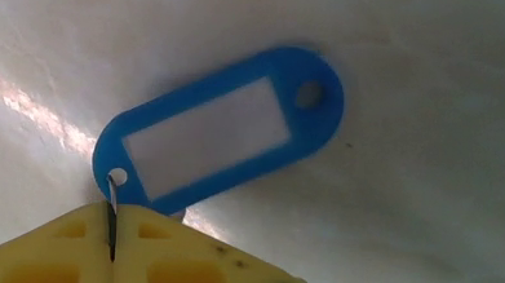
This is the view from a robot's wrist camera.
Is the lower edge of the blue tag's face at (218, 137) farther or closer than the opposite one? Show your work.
Normal (right, down, forward): x=0.07, y=0.31, z=-0.95
Result: farther
